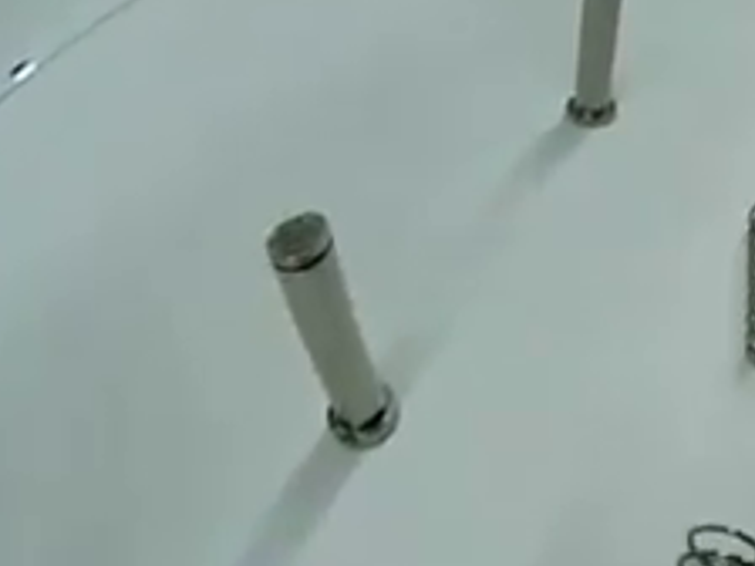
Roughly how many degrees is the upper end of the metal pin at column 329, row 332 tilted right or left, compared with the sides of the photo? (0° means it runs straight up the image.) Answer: Left by 21°
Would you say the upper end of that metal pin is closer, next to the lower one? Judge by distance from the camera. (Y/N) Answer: Y
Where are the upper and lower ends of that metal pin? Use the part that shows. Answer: column 288, row 218 and column 376, row 444
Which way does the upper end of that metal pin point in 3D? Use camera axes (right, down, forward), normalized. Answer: x=-0.19, y=-0.67, z=-0.72
